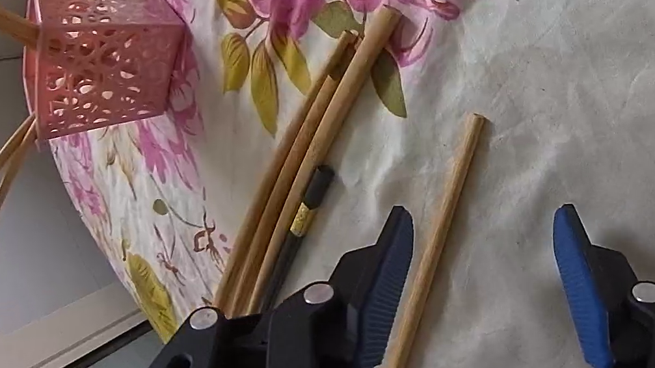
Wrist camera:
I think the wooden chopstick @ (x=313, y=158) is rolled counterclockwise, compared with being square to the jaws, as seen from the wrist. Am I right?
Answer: no
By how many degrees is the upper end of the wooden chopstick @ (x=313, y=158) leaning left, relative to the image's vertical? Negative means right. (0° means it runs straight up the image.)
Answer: -26
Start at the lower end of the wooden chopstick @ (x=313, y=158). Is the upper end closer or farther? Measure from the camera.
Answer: closer
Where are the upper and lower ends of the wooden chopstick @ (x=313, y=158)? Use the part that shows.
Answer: (x=395, y=9) and (x=247, y=313)
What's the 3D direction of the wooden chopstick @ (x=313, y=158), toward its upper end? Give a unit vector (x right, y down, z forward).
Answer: [0.38, -0.70, -0.60]
